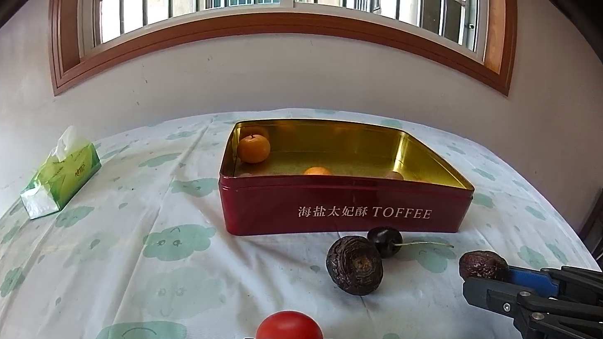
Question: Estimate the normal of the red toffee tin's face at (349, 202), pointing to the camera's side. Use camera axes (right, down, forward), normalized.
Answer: [0.14, 0.39, -0.91]

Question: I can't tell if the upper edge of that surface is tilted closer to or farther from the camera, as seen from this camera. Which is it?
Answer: Closer to the camera

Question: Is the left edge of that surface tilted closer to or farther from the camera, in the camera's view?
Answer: Closer to the camera

